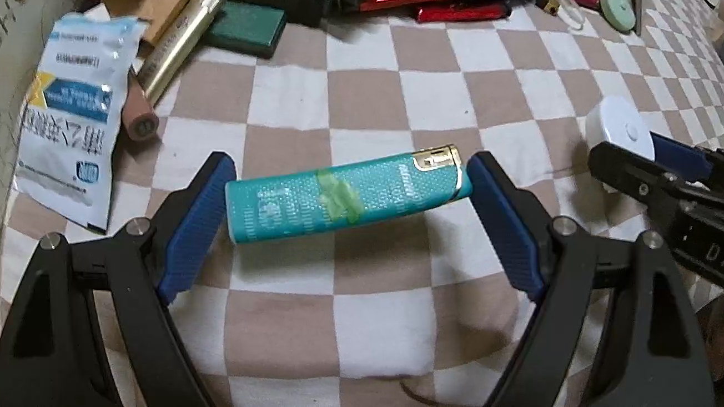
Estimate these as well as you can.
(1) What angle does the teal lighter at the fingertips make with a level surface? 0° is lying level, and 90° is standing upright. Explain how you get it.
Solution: Ends: left (226, 217); right (466, 165)
Axis, right to left (right, down, forward): (-0.96, 0.23, -0.14)
Up: (0.15, -0.31, -0.94)
Result: 5°
